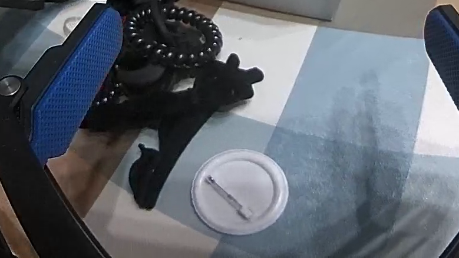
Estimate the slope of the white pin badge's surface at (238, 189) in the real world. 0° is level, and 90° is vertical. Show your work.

Normal (right, down, forward): (-0.27, -0.37, -0.89)
Up: (-0.29, -0.37, -0.88)
Result: 1 deg

